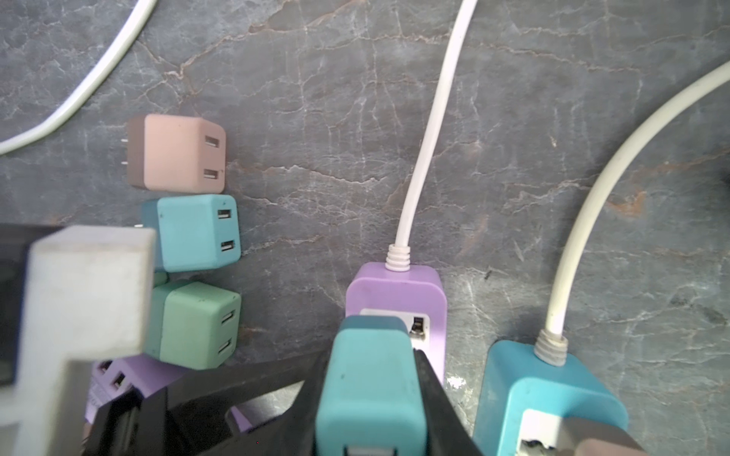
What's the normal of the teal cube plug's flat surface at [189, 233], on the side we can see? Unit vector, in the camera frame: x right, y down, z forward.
[-0.07, 0.08, -0.99]
